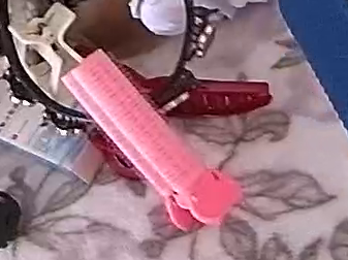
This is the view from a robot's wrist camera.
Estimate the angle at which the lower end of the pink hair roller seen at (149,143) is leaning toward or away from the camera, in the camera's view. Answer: away by 10 degrees
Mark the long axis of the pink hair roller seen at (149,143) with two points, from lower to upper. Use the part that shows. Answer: (220,222) and (80,61)
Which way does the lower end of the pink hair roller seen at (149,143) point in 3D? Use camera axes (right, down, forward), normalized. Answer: (0.63, 0.76, 0.18)
